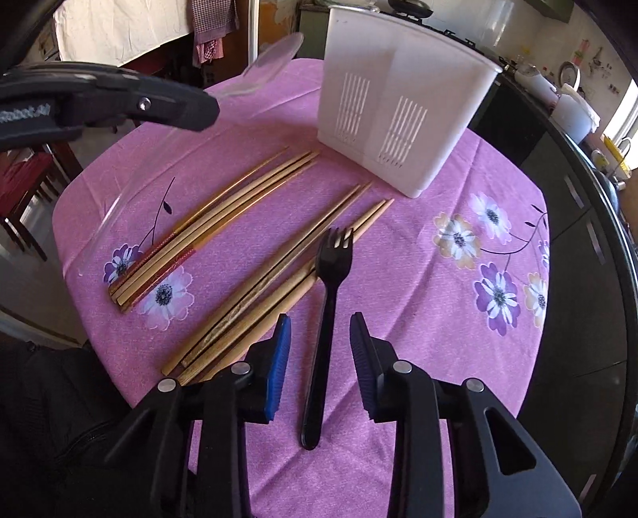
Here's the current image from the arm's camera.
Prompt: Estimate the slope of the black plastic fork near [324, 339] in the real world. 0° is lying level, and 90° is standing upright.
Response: 4°

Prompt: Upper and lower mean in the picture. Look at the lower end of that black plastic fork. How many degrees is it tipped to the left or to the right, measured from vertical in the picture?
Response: 8° to the left

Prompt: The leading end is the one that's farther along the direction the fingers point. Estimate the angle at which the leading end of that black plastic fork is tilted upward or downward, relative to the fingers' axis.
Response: 52° upward

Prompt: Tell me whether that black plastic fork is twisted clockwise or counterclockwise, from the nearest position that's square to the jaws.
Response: clockwise

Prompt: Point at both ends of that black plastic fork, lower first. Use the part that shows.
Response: [307, 450] and [339, 226]

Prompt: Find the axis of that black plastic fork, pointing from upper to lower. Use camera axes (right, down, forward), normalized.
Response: (-0.14, 0.90, -0.40)

